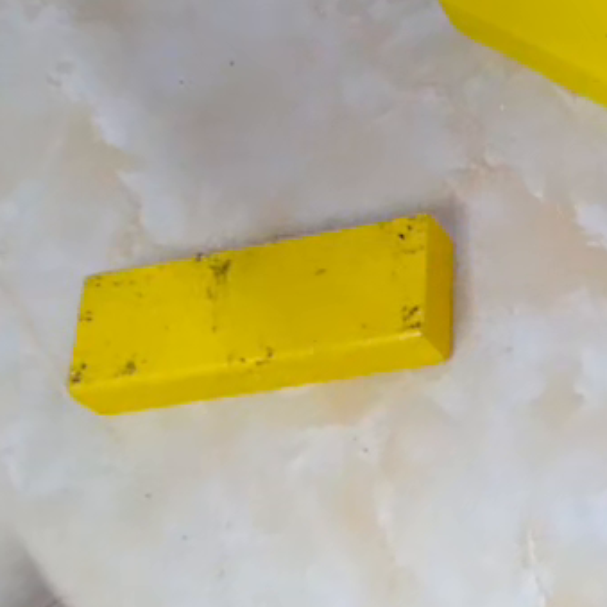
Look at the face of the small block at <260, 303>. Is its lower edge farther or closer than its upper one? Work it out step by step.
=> Normal (right, down, forward): x=-0.48, y=-0.41, z=-0.78
Result: Closer
